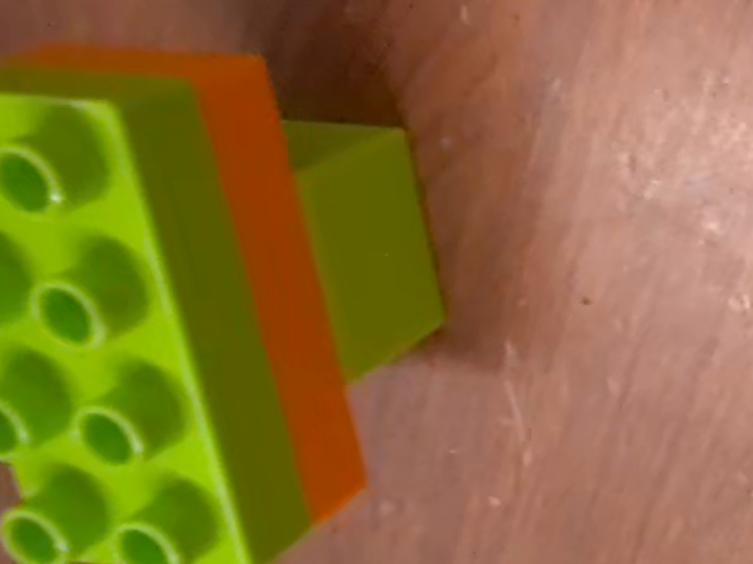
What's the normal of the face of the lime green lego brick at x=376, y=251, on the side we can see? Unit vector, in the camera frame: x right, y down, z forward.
x=0.65, y=0.16, z=-0.75
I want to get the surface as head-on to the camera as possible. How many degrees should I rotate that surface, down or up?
turn it 11 deg up
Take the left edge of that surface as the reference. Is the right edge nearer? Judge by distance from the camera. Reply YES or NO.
NO
